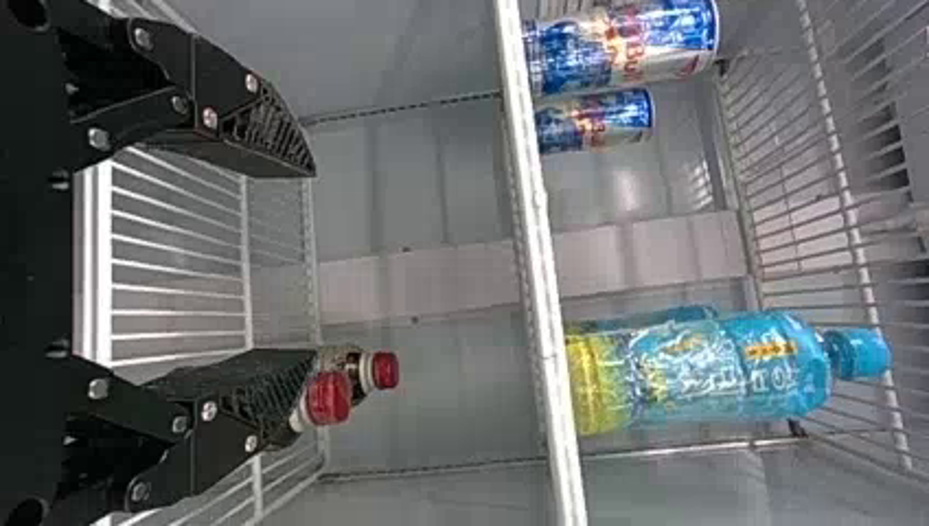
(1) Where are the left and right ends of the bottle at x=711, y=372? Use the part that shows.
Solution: x=570, y=387 and x=889, y=352
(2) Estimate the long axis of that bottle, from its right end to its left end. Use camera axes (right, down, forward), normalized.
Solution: (-0.99, 0.12, 0.07)
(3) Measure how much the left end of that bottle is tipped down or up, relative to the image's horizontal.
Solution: 6 degrees down
